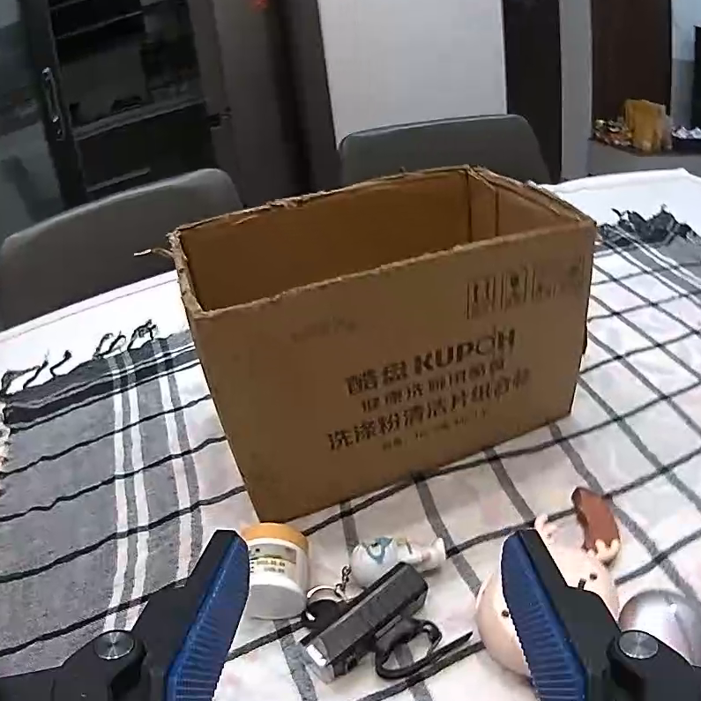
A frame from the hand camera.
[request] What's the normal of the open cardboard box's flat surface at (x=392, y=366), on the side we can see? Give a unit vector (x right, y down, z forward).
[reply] (0.33, 0.50, -0.80)
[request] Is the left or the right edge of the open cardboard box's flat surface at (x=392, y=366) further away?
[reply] right
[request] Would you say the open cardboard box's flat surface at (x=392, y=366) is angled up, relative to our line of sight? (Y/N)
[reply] N
